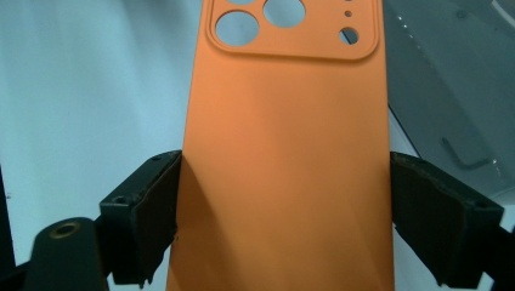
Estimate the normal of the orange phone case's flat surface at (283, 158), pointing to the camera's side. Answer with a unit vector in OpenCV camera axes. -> [0.00, -0.12, -0.99]
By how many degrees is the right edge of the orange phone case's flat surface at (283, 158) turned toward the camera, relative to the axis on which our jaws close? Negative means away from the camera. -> 0
